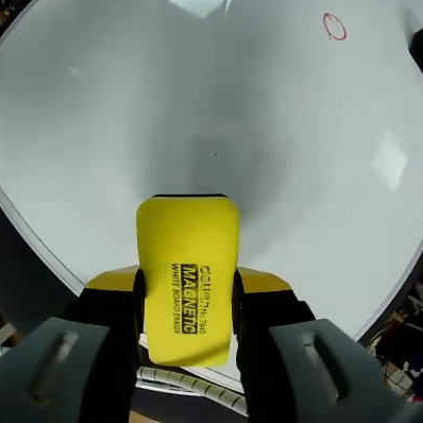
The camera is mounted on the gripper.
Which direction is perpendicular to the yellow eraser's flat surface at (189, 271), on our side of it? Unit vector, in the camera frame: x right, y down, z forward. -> (0.07, 0.06, -1.00)
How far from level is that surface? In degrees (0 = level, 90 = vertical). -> 7°
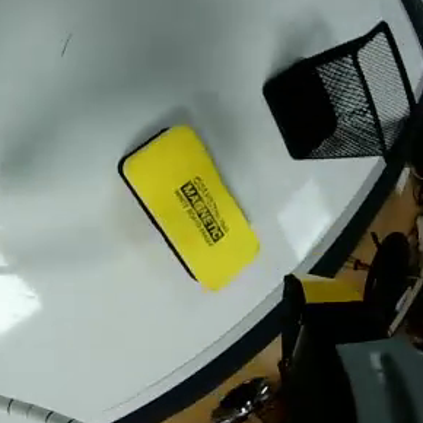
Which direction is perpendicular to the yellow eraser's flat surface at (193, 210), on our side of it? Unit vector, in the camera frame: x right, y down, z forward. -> (0.45, 0.15, -0.88)
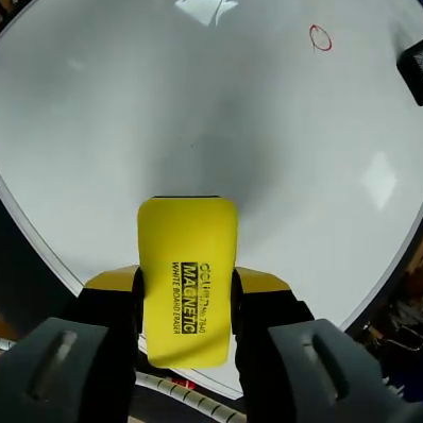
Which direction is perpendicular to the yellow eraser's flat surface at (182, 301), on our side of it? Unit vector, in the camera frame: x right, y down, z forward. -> (0.08, 0.17, -0.98)
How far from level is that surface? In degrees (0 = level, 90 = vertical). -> 2°
